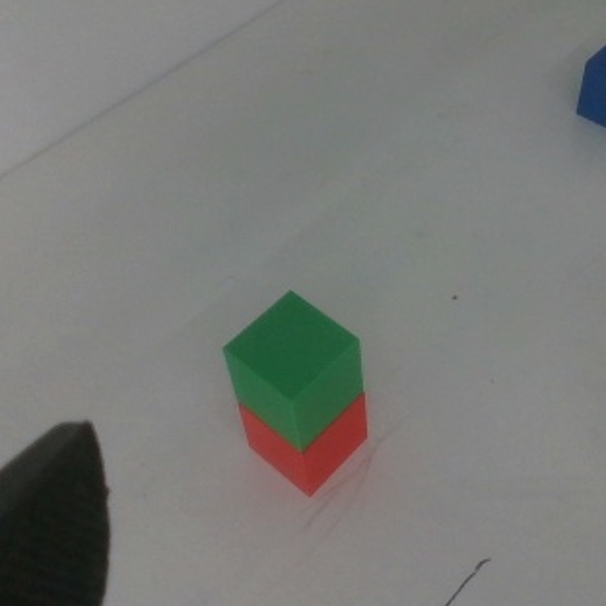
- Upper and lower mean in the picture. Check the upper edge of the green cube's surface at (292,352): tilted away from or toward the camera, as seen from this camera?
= away from the camera
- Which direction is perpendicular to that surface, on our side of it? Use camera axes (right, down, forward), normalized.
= x=-0.08, y=-0.56, z=-0.83
